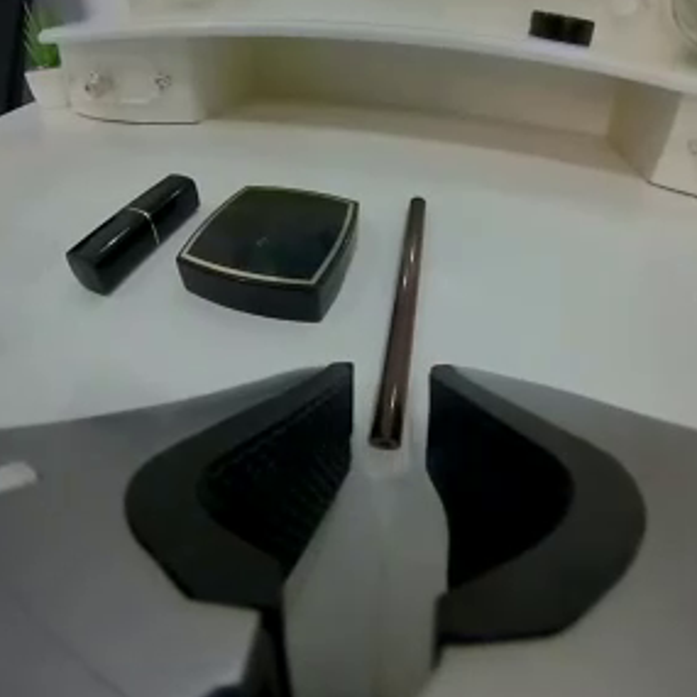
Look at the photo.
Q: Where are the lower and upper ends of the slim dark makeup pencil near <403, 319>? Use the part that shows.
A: <384, 449> and <419, 198>
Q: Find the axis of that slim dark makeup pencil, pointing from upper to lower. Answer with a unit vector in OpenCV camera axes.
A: [-0.21, 0.82, -0.53]
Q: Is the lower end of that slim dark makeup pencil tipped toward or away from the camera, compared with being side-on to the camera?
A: toward
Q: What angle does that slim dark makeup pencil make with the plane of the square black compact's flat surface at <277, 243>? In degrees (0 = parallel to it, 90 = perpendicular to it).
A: 1 degree
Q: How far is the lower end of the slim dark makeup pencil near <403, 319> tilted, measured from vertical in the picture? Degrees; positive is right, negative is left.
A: -8
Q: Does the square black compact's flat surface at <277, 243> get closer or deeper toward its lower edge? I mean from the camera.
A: closer
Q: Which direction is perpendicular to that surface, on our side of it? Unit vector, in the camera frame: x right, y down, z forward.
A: [-0.02, -0.56, -0.83]
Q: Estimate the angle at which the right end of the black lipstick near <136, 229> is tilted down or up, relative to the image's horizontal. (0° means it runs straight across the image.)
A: up by 40 degrees
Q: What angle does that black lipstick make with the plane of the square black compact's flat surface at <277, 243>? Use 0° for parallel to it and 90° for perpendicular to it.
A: 0 degrees
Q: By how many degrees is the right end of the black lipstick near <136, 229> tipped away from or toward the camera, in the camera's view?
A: away by 29 degrees
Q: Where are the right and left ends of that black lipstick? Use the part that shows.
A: <195, 183> and <77, 280>
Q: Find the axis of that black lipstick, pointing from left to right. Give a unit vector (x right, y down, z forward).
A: [0.31, -0.79, 0.53]
